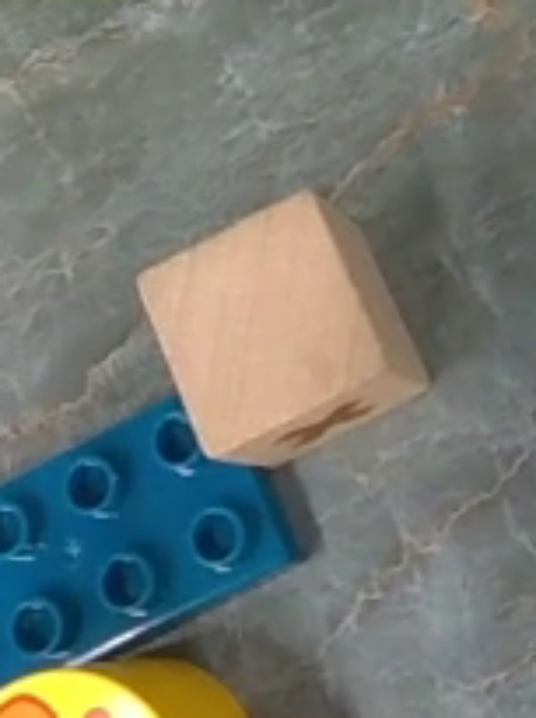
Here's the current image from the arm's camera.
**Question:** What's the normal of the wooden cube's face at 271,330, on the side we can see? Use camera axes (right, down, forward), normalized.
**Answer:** (-0.30, -0.08, -0.95)

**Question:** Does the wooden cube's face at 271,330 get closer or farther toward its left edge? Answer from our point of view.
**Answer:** farther

